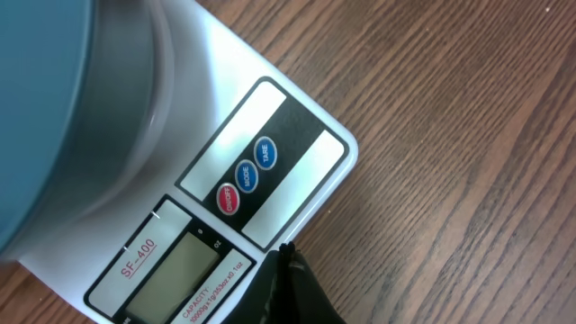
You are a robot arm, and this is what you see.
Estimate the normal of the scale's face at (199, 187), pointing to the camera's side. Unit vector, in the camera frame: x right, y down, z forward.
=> [0.05, 0.08, -1.00]
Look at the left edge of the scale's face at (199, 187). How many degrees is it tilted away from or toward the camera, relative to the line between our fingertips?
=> 3 deg toward the camera.
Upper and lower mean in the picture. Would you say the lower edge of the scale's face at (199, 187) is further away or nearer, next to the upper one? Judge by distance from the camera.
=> Further away.
